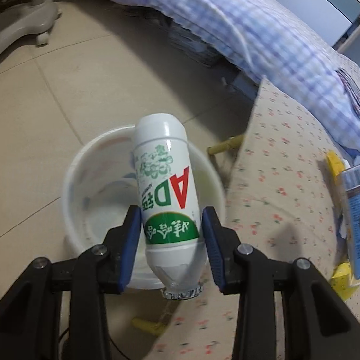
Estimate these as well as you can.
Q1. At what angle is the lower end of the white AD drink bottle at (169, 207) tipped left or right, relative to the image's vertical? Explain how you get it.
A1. Ends: lower (183, 300); upper (157, 113)
Result: right by 8 degrees

